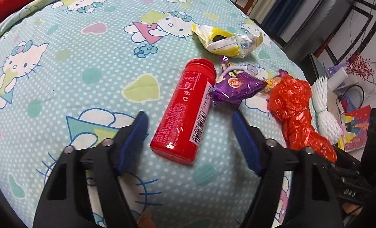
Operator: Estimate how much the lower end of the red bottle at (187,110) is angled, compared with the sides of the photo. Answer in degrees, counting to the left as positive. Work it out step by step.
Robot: Ends: lower (172,160); upper (202,58)
Result: 16
